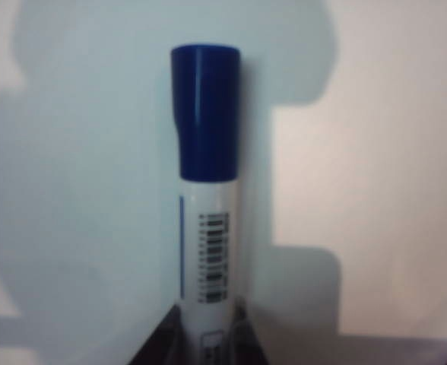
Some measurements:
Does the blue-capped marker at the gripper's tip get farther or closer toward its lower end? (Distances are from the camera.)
farther

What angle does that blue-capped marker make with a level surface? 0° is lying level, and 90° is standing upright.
3°

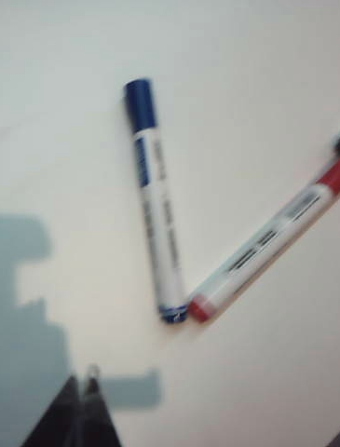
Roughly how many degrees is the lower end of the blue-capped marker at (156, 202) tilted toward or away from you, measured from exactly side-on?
6° toward

